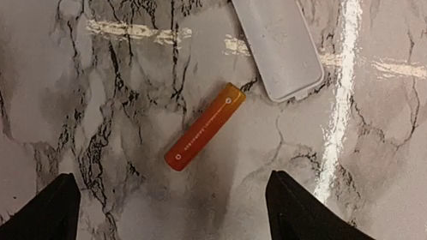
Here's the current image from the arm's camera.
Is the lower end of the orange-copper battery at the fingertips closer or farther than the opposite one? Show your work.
Ends: lower x=169, y=165; upper x=239, y=89
Axis, upper to lower (right, down, forward): (-0.66, 0.74, 0.11)
Result: farther
